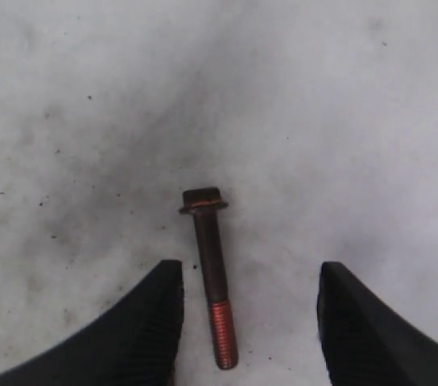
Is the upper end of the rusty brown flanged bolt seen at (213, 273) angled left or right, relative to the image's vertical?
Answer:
Left.
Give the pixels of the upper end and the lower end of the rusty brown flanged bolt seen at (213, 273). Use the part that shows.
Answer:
(199, 188) and (229, 369)
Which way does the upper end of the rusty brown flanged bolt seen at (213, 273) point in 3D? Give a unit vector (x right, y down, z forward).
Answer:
[-0.17, -0.99, -0.03]
